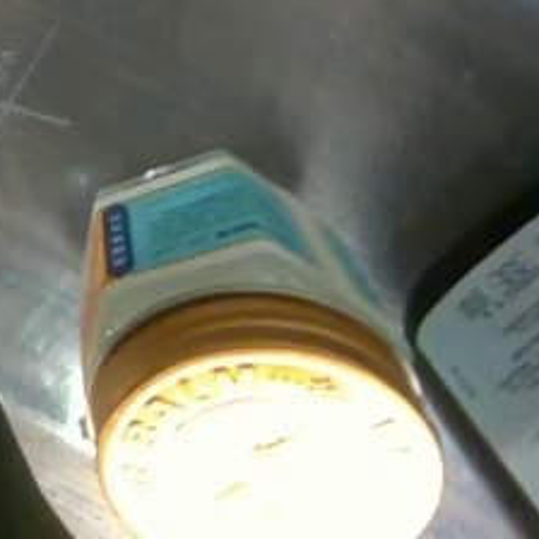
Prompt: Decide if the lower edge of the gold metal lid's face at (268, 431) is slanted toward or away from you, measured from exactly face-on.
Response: away from me

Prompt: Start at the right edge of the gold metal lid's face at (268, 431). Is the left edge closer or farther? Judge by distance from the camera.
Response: closer

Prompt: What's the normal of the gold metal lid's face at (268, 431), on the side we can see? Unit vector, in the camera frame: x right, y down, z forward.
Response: x=0.27, y=0.42, z=-0.86

